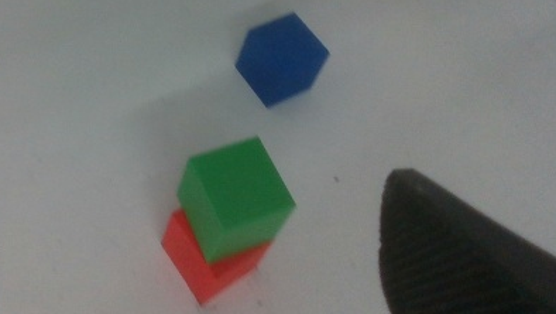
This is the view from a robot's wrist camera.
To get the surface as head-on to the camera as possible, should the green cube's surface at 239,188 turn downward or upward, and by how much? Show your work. Normal (right, down, forward): [0.23, -0.52, -0.82]
Result: turn it 29° down
